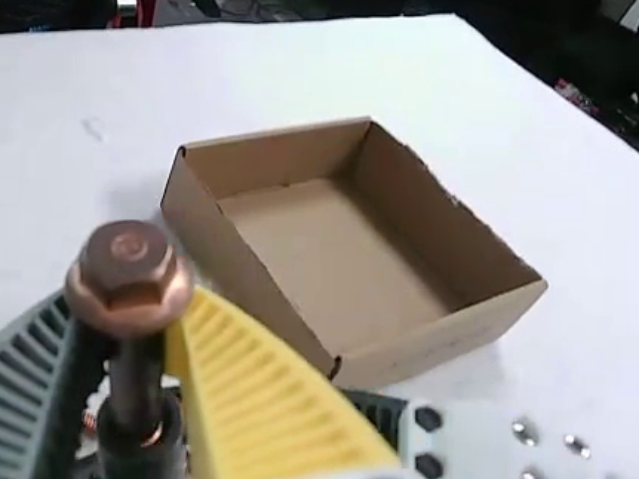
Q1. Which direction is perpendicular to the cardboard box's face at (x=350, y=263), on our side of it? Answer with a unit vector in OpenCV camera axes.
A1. (0.36, -0.68, -0.64)

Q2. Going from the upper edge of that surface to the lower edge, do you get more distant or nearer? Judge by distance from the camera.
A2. Nearer.

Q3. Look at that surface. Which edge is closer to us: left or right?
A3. The left edge.

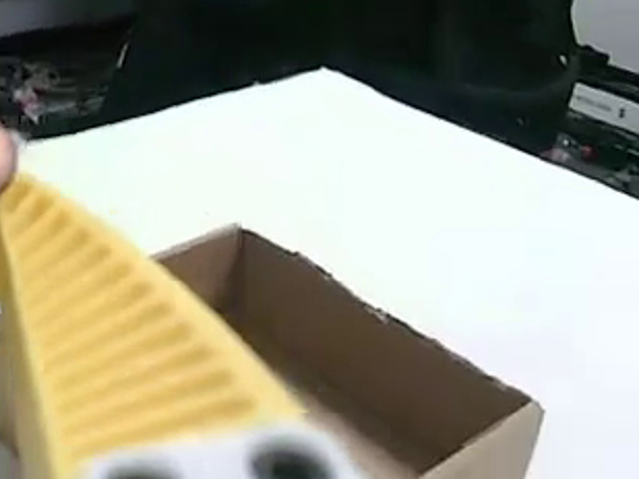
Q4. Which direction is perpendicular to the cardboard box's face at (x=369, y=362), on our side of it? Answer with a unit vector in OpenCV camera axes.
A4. (-0.58, 0.22, -0.78)

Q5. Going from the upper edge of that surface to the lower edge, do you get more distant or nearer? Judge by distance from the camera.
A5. More distant.

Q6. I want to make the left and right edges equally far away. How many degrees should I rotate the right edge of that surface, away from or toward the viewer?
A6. Turn it 36° away from the viewer.

